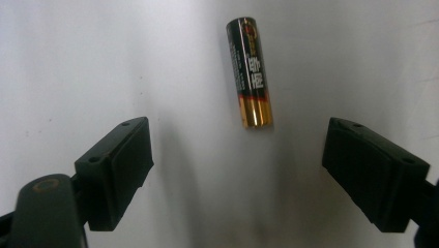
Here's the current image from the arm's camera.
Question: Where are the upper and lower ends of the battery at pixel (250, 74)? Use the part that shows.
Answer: (242, 17) and (257, 127)

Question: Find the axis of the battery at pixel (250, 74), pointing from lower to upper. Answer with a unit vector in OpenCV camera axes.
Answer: [-0.14, -0.99, -0.07]

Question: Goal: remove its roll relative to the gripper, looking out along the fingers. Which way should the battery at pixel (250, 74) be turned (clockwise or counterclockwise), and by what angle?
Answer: turn it 9° clockwise

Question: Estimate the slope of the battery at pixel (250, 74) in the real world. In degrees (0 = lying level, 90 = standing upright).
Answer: 1°

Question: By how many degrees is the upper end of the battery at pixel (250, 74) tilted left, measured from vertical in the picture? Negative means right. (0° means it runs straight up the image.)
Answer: 8

